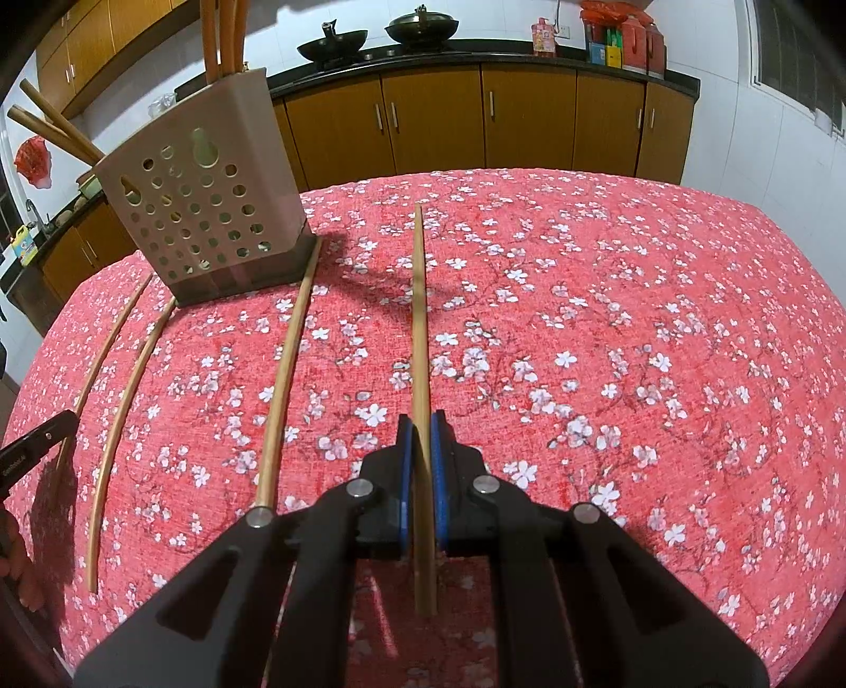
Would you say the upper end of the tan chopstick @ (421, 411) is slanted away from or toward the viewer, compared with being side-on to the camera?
away
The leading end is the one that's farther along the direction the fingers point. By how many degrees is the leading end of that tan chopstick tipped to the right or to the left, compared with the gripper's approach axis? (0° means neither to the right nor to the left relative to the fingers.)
1° left
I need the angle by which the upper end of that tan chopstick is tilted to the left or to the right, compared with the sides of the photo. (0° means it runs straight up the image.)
1° left
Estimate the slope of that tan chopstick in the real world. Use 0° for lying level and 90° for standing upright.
0°
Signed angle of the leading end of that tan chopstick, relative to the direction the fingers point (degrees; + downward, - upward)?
-35
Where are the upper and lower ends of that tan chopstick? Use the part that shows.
(417, 203) and (426, 616)
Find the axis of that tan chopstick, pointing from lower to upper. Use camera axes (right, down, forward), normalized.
[-0.02, -0.76, 0.65]
